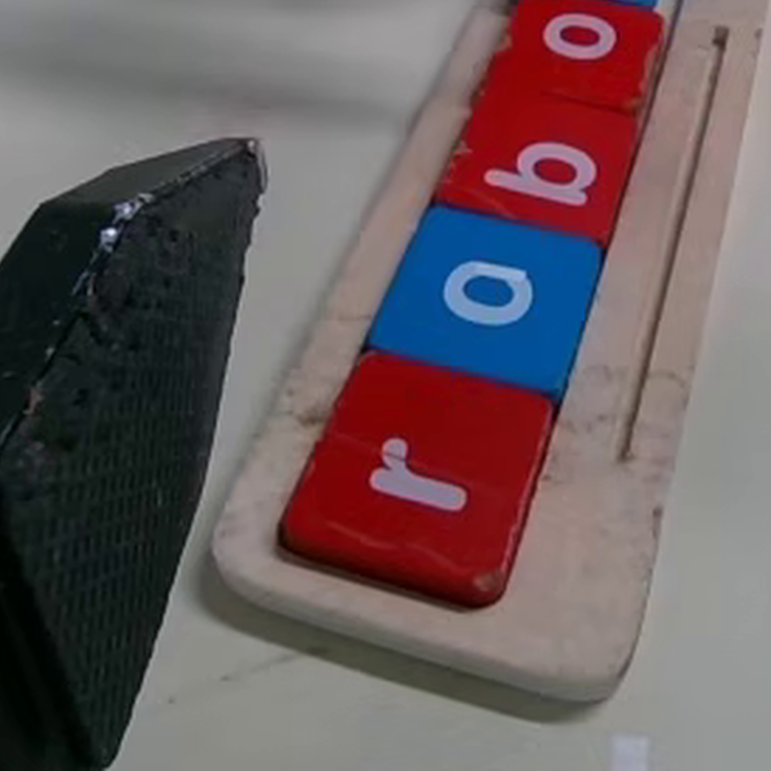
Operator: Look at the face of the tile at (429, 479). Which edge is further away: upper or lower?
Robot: upper
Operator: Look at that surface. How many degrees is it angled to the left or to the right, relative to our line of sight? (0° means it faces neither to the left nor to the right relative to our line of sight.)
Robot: 0°
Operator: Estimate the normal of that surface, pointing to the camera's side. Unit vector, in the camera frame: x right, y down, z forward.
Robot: (-0.03, -0.54, -0.84)
